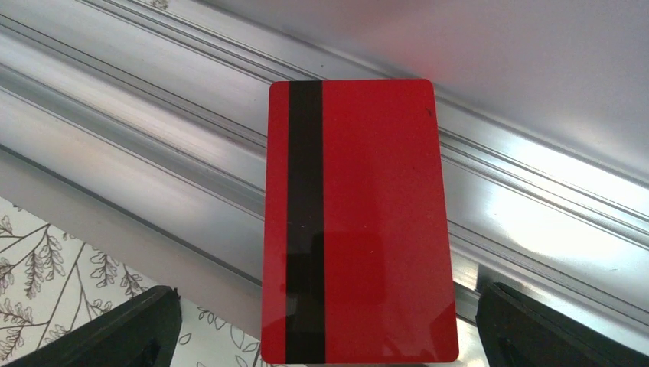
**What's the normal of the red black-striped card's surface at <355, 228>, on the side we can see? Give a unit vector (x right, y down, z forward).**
(-0.03, -0.26, -0.97)

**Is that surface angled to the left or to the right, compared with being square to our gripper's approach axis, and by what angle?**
1 degree to the right.

